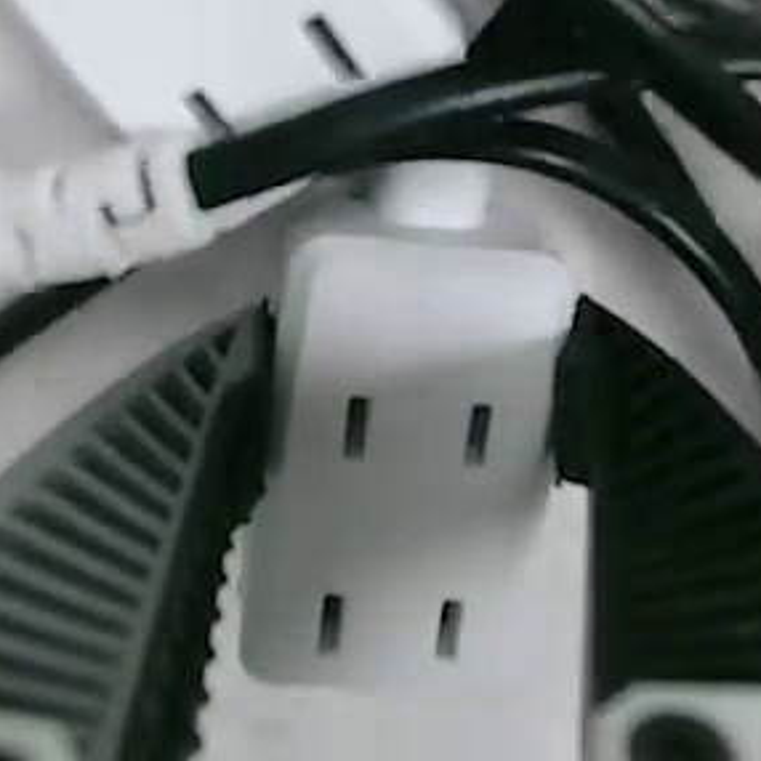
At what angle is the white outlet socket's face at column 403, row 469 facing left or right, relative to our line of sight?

6° right

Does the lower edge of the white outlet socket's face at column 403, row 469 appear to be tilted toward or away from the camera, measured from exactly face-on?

away

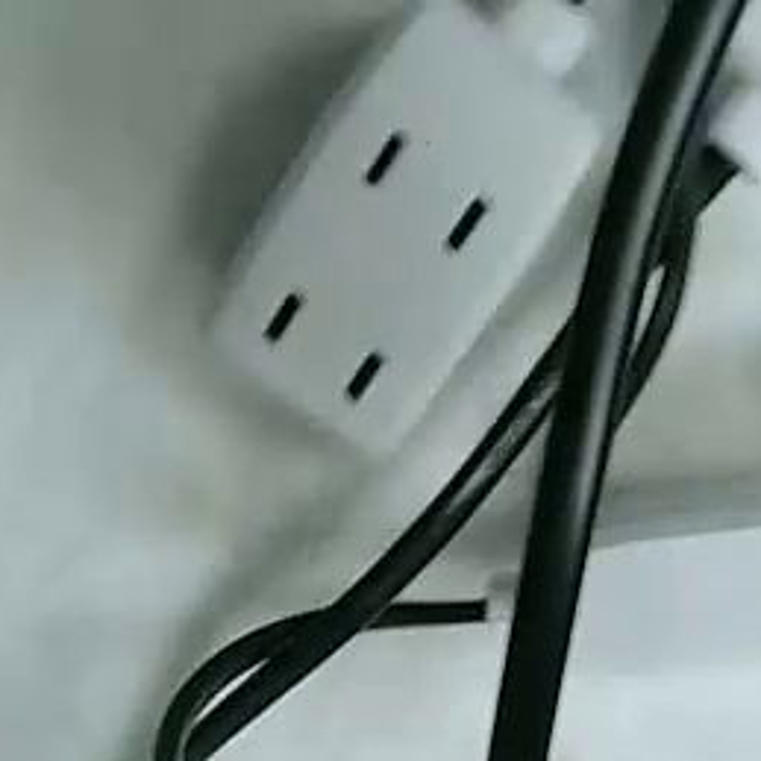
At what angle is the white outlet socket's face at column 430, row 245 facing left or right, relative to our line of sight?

2° right

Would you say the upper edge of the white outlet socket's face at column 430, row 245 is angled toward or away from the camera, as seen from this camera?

toward

